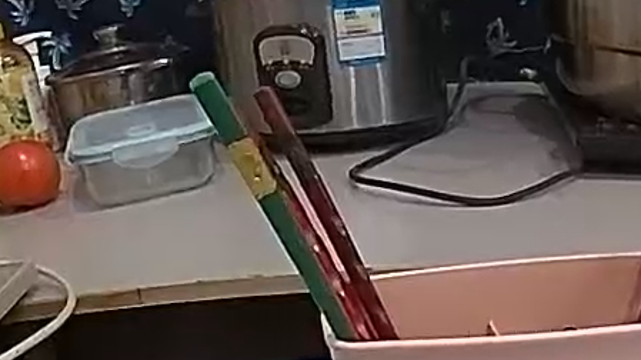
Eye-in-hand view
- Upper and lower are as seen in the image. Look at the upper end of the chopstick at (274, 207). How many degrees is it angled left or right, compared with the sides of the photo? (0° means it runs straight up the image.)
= Left by 29°.
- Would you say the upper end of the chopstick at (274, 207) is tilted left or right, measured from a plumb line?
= Left.
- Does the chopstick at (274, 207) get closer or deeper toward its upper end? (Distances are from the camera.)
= Closer.
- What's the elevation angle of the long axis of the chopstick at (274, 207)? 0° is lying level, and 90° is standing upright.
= 71°.
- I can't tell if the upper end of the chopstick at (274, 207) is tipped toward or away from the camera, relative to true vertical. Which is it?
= Toward the camera.
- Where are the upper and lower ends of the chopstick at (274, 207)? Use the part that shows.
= (197, 75) and (349, 342)
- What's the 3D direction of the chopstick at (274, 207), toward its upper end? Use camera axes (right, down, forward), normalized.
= [-0.40, -0.81, -0.43]
